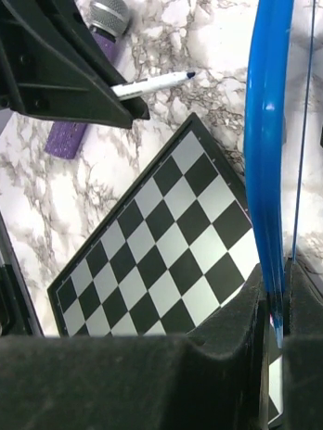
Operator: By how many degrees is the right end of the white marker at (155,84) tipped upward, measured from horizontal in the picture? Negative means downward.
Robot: 15
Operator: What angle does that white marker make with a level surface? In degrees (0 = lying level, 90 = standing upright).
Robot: 8 degrees
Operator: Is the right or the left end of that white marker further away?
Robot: left
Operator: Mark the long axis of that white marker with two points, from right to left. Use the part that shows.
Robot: (194,74) and (114,95)
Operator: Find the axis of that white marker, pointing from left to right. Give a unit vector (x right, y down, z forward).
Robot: [0.76, -0.08, -0.64]
